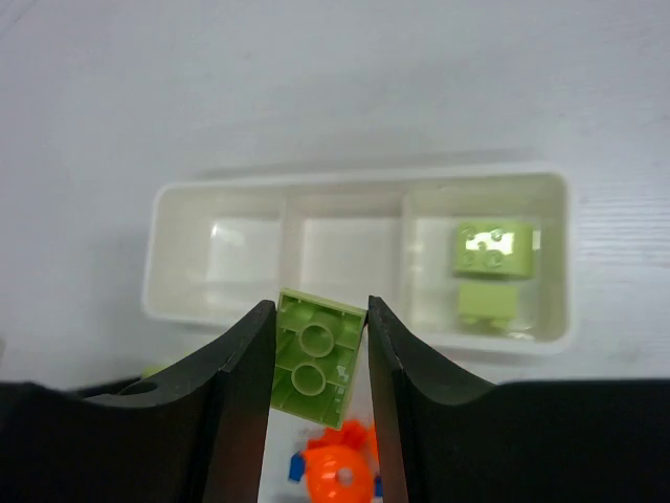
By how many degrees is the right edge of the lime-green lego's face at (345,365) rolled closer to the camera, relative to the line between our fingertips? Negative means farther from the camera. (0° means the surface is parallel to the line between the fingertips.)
3
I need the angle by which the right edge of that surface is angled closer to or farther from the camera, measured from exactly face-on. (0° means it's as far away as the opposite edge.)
Closer by 2 deg
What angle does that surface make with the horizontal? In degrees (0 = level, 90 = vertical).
18 deg
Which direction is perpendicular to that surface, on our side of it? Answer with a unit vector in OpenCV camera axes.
[-0.06, -0.08, -0.99]
